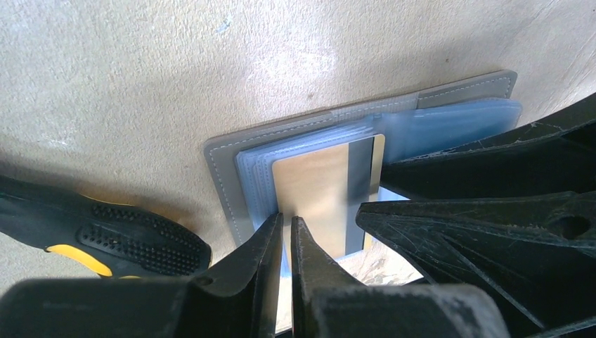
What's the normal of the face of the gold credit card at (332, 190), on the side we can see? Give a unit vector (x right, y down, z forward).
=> [0.29, 0.56, -0.78]
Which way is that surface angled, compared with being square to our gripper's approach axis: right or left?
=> Right
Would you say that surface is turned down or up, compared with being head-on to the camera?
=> Down
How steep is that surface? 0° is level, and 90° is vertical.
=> 2°
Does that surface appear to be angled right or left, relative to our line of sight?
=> Right
